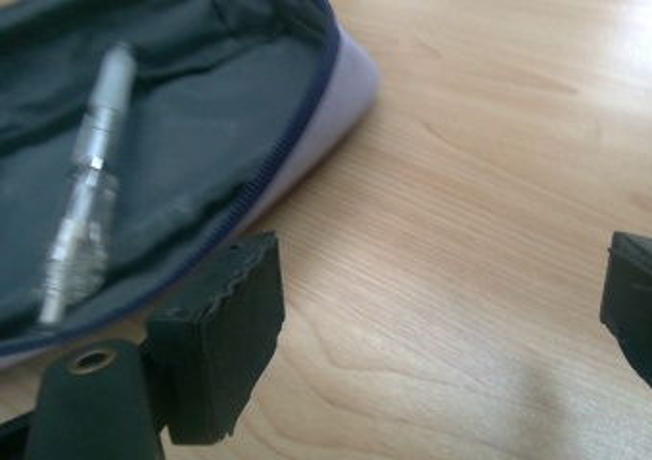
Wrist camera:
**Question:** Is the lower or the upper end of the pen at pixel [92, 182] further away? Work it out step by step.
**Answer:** Ends: upper [119, 42]; lower [64, 325]
Axis, lower to upper (right, down, forward): [-0.15, -0.81, 0.56]
Result: upper

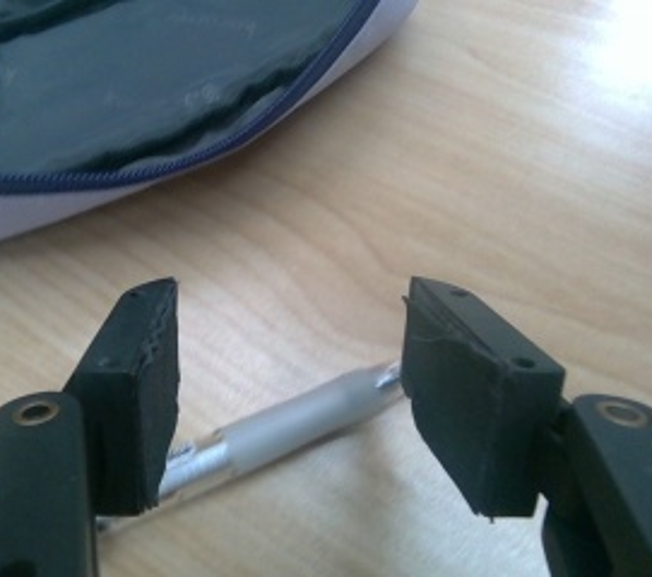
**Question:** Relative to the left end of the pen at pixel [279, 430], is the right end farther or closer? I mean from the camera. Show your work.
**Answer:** Ends: right [403, 374]; left [151, 486]
Axis, left to right (right, down, forward): [0.85, -0.32, 0.41]
Result: farther

